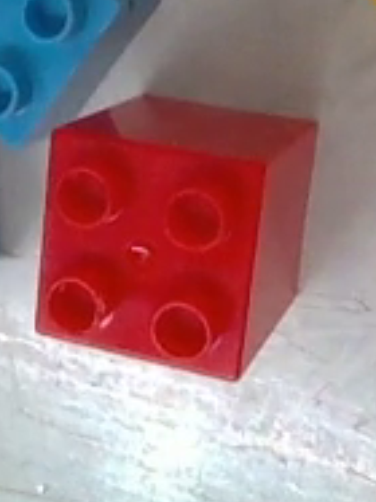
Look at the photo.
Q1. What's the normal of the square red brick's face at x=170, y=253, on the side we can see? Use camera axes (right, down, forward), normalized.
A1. [-0.29, 0.24, -0.93]

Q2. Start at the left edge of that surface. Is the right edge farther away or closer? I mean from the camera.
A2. closer

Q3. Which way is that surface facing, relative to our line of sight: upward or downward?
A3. down

